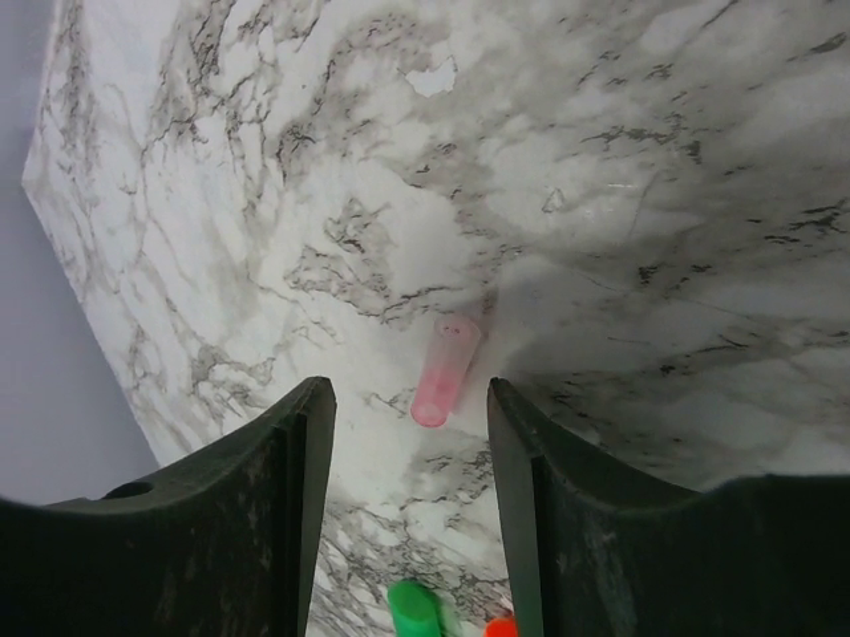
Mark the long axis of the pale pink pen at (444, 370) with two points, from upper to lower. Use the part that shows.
(462, 315) and (426, 426)
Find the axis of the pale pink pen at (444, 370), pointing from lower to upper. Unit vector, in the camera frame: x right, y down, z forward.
x=0.23, y=-0.84, z=-0.50
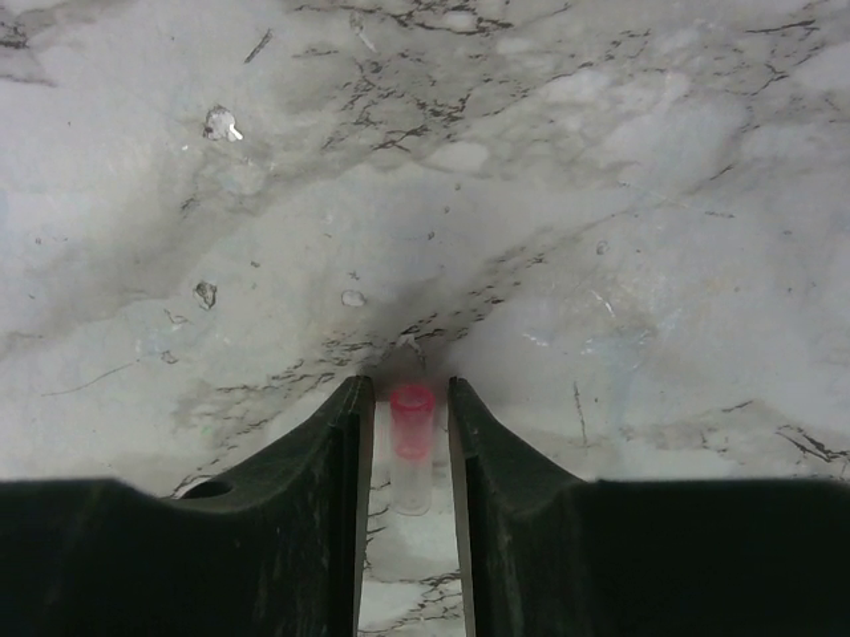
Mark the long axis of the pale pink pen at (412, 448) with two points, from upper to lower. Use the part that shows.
(412, 385) and (411, 514)
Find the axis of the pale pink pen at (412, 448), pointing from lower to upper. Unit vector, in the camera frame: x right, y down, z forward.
x=0.02, y=-0.87, z=-0.49
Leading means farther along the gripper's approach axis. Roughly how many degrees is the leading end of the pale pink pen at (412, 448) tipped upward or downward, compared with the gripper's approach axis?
Up by 70°.
